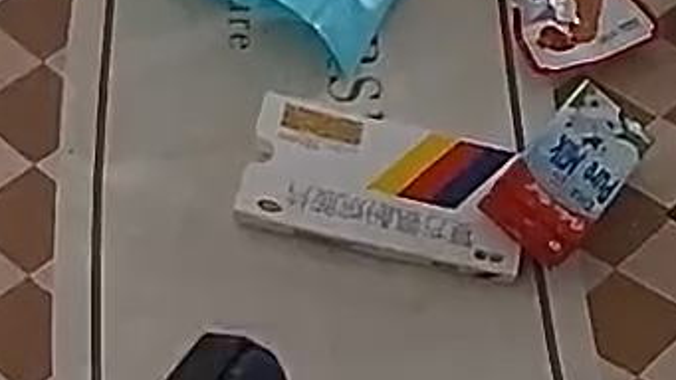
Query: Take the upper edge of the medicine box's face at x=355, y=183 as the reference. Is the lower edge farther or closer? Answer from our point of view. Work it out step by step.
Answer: Normal (right, down, forward): [0.05, -0.43, -0.90]
Result: closer
